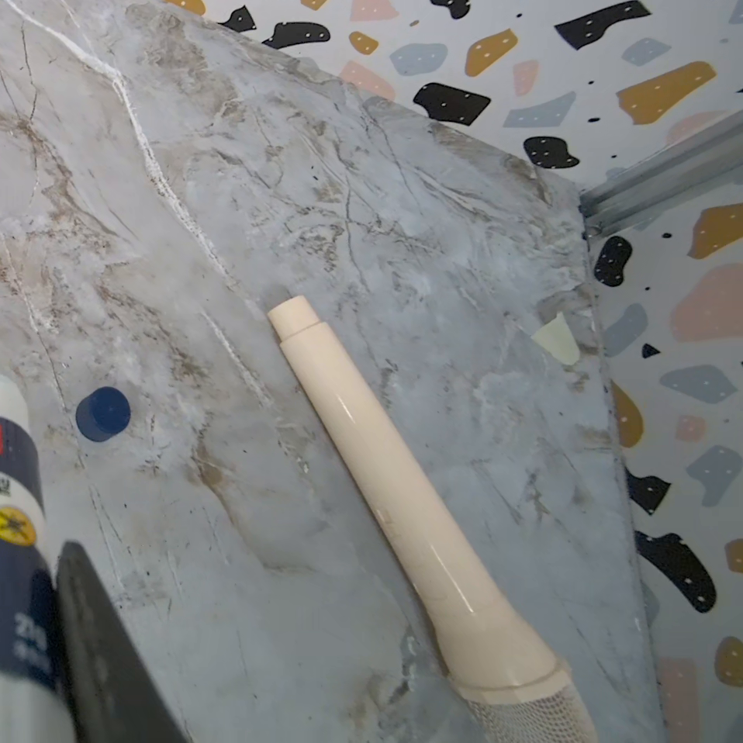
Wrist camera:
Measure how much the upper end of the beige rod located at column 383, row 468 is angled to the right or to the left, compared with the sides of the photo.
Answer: Left by 31 deg
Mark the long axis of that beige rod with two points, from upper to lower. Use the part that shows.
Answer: column 282, row 303 and column 525, row 701
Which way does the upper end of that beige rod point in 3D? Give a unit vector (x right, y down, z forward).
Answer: x=-0.48, y=-0.88, z=0.04
